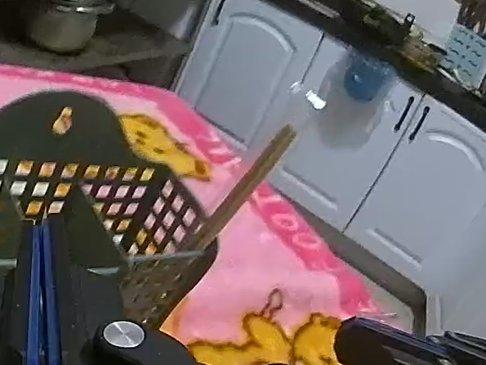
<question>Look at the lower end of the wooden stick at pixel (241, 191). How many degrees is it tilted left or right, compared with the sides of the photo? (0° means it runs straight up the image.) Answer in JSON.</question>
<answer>{"direction": "left", "degrees": 39}</answer>
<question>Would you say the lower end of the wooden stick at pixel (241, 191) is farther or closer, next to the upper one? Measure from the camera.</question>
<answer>Farther.</answer>
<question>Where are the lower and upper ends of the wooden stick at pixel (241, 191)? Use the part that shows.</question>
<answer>(187, 255) and (292, 126)</answer>
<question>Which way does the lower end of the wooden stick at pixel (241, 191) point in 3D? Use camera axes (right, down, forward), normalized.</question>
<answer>x=-0.61, y=0.74, z=0.29</answer>
